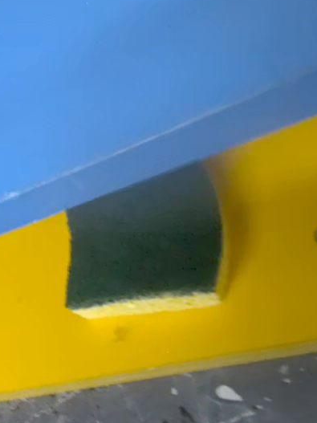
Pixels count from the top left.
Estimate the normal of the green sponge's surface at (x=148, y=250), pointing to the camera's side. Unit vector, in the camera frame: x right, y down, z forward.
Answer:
(-0.36, -0.35, -0.86)
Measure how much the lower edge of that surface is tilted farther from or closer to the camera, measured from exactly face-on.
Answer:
19 degrees closer.
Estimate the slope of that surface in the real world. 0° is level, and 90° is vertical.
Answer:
6 degrees.
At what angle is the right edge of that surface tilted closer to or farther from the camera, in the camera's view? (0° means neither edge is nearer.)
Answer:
23 degrees closer.
